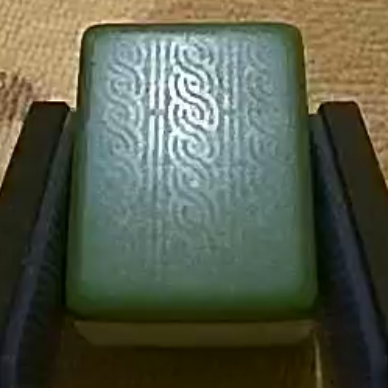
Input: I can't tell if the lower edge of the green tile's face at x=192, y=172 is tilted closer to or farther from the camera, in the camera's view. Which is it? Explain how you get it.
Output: Normal (right, down, forward): [-0.05, -0.40, -0.91]
Result: closer
